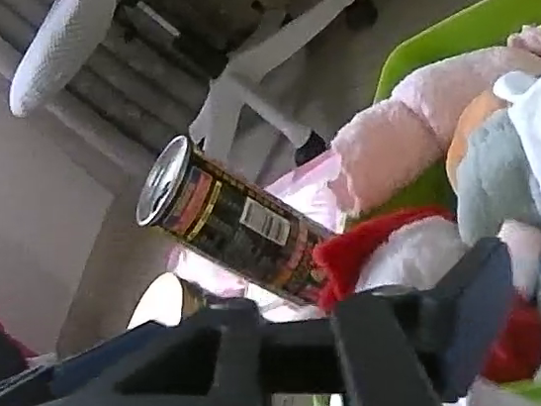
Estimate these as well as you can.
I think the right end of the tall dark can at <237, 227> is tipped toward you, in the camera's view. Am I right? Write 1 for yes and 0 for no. 0
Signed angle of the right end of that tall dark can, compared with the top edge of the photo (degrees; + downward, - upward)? 30
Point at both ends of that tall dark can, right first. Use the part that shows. <327, 278> and <149, 173>
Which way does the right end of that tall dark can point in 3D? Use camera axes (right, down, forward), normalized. x=0.80, y=0.46, z=0.38
